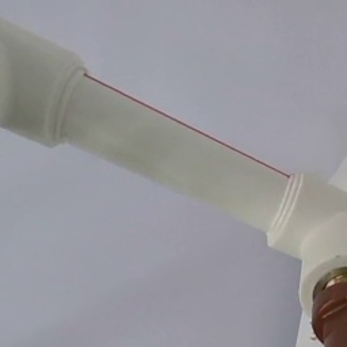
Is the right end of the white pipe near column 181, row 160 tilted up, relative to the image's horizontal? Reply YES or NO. NO
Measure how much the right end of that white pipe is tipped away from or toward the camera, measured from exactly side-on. 2° toward
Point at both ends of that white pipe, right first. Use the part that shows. column 279, row 208 and column 66, row 105
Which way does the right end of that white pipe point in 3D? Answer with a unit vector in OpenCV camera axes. [0.91, 0.40, -0.03]
